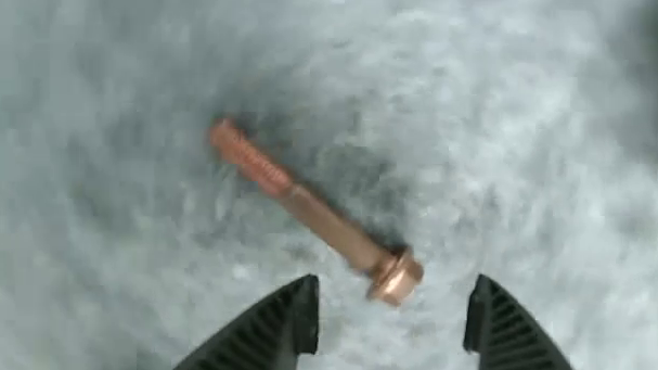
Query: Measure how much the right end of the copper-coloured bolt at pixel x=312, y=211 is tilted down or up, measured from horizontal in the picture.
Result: 39 deg down
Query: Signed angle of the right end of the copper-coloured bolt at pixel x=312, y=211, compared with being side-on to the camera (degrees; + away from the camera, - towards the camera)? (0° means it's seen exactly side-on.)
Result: 2
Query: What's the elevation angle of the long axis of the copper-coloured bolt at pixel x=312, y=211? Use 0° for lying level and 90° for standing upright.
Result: 0 deg
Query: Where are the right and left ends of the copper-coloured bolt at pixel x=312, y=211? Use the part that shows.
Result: x=412, y=291 and x=210, y=128
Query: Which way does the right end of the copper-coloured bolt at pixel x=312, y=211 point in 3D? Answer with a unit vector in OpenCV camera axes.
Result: x=0.77, y=0.63, z=0.02
